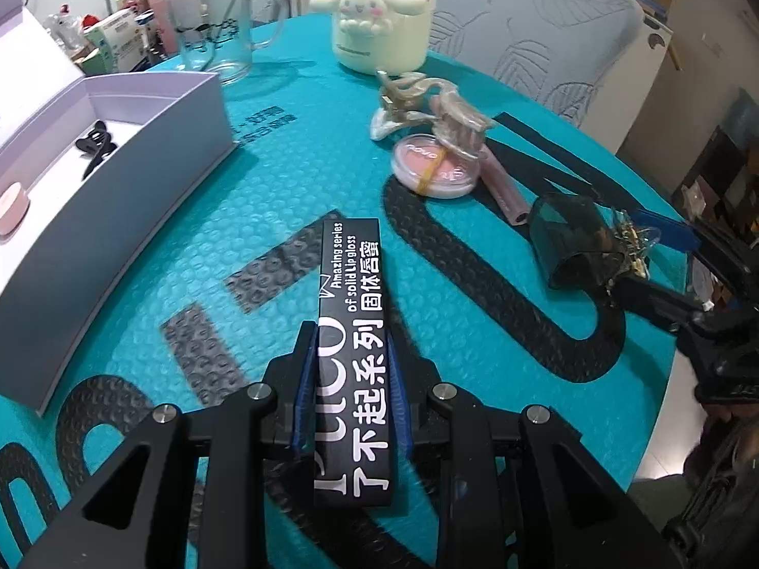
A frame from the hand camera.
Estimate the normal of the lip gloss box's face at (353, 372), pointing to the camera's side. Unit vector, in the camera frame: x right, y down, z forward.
x=0.05, y=-0.48, z=-0.87
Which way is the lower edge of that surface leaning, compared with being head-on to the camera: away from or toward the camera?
Toward.
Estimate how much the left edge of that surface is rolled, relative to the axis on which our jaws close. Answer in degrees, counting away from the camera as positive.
3
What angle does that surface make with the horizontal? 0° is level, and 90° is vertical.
3 degrees.
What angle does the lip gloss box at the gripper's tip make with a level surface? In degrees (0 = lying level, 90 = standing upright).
1 degree.
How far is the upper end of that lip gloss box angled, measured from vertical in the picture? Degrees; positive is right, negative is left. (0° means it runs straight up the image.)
0
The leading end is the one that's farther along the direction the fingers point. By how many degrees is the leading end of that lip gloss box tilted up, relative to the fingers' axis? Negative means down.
39
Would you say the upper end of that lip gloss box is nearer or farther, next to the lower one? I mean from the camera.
Farther.
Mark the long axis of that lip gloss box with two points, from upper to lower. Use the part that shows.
(351, 218) and (352, 506)
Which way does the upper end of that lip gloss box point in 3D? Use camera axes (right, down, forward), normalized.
x=-0.05, y=-0.87, z=0.48
